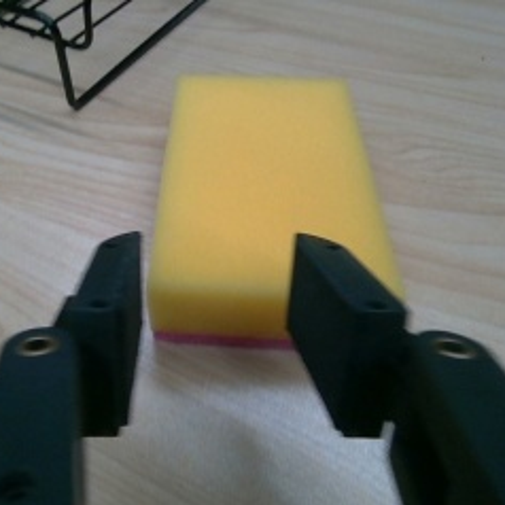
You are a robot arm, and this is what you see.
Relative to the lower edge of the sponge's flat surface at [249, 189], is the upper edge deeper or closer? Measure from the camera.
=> Deeper.
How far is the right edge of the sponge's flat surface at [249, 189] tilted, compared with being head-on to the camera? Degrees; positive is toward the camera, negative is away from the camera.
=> -11
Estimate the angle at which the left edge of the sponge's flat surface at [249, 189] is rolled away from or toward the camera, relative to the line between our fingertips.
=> Toward by 1 deg.
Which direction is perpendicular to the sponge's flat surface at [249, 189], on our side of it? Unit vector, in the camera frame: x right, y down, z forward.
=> x=0.14, y=-0.61, z=-0.78
